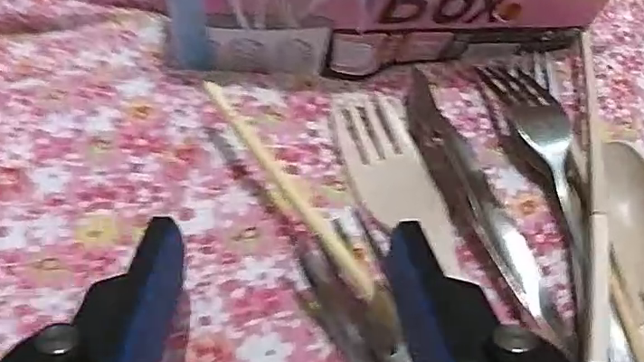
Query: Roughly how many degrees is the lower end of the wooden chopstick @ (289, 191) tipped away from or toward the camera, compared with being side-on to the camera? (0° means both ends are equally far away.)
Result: 28 degrees toward
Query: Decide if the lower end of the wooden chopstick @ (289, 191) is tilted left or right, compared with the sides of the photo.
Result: Right
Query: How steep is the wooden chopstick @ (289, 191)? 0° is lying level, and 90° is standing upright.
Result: 2 degrees
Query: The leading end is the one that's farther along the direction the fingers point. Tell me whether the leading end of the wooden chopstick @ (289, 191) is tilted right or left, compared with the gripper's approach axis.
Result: Left
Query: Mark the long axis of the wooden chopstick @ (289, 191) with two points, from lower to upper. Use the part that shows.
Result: (376, 298) and (204, 82)
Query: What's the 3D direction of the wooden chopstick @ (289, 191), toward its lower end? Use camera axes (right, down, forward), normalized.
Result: x=0.59, y=0.70, z=-0.42
